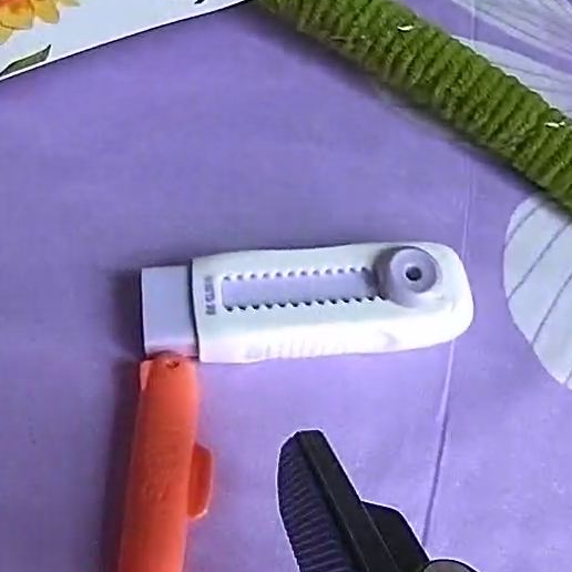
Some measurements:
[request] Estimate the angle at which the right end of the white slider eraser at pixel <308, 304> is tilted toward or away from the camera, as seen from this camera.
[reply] Away from the camera by 9 degrees
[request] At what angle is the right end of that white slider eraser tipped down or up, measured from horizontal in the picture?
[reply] Up by 3 degrees
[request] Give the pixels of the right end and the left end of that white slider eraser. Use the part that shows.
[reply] <474, 294> and <142, 313>
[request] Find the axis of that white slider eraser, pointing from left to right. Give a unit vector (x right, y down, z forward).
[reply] (0.99, -0.05, 0.12)
